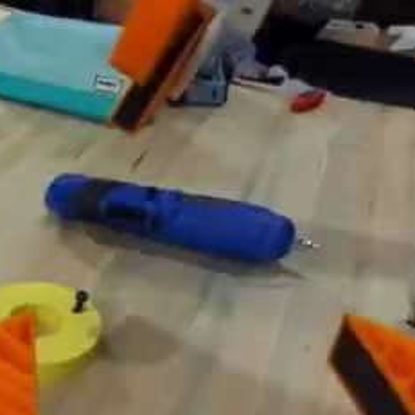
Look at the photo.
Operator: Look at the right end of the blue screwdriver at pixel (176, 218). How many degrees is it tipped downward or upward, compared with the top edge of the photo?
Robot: down by 12 deg
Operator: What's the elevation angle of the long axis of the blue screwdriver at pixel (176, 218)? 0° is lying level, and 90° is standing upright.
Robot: 1 deg
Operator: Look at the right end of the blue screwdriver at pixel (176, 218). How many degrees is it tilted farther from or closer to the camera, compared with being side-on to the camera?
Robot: closer by 10 deg
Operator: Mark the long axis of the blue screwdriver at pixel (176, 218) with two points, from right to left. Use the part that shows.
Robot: (316, 249) and (47, 189)
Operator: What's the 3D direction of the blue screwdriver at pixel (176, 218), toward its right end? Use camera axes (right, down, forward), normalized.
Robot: x=0.97, y=0.23, z=-0.13
